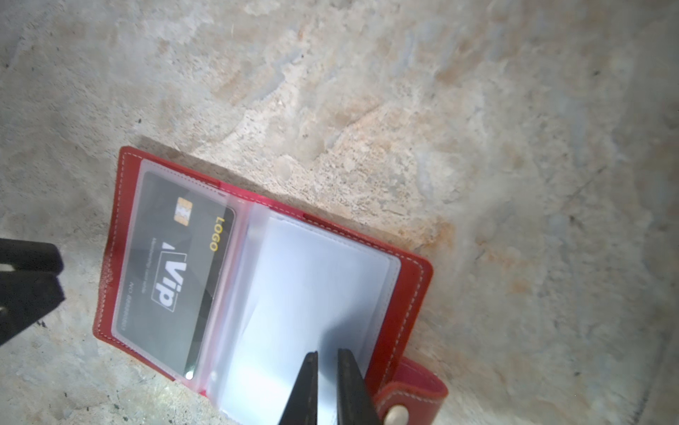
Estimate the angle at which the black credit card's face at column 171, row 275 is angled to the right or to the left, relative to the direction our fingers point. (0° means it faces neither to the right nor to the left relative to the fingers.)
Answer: Left by 16 degrees.
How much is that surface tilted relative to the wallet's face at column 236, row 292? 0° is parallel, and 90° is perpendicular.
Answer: 1 degree.
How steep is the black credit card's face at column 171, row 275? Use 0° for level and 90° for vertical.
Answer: 0 degrees.
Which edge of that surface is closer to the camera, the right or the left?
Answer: Right.
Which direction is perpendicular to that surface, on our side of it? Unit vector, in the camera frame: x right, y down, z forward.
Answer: x=-0.19, y=0.00, z=-0.98
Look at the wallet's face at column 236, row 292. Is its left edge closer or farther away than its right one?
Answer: Farther away.
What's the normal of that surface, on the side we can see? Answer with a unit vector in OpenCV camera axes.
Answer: x=-0.18, y=0.01, z=-0.98
